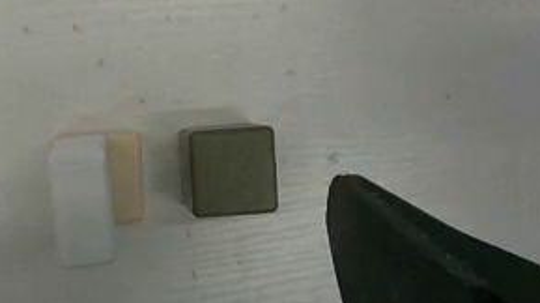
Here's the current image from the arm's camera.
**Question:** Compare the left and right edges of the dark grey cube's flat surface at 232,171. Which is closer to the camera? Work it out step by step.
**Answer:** Normal (right, down, forward): x=0.20, y=0.10, z=-0.97
Result: Left.

